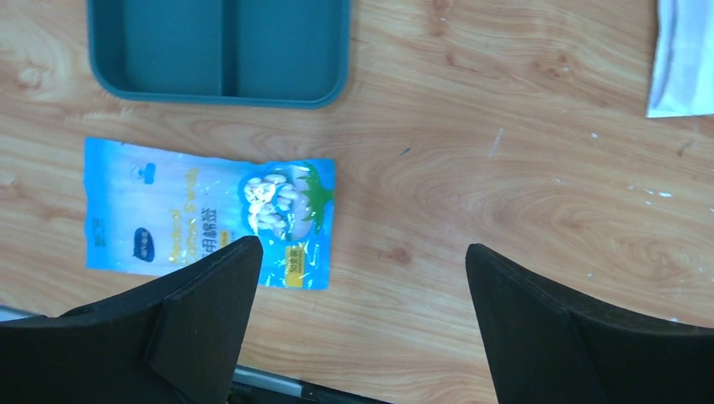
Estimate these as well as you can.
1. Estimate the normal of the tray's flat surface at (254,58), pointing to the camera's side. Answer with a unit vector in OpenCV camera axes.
[0.00, 0.12, -0.99]
